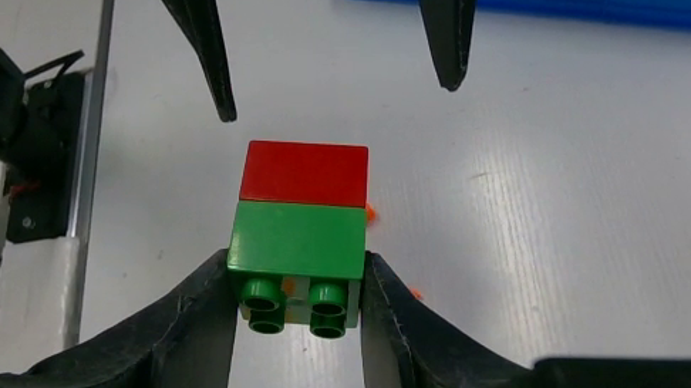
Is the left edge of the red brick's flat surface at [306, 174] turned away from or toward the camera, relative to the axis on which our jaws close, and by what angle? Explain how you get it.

Normal (right, down, forward): x=0.03, y=-0.54, z=-0.84
Line between the fingertips: x=1.00, y=0.00, z=0.04
Result: 0°

